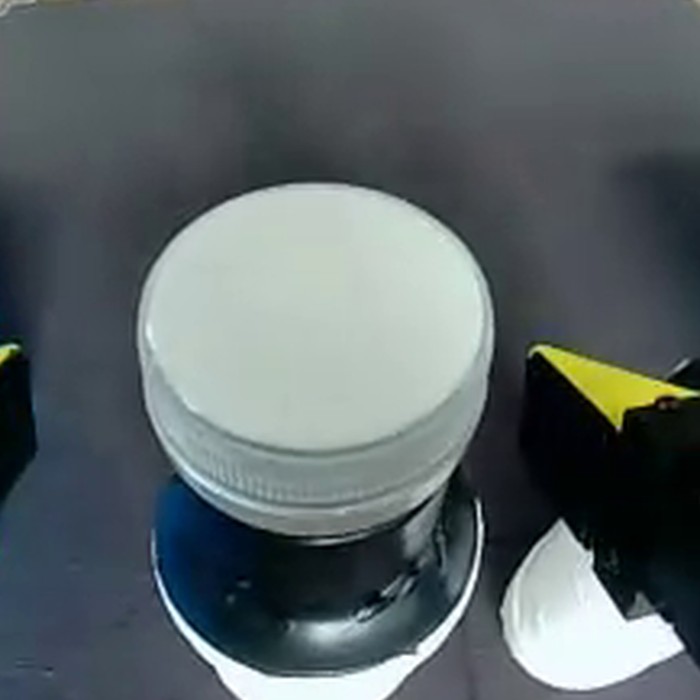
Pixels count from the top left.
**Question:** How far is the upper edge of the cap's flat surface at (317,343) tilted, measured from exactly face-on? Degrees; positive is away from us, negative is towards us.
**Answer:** 31

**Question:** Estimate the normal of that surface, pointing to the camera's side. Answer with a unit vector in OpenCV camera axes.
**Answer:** x=0.03, y=-0.51, z=-0.86

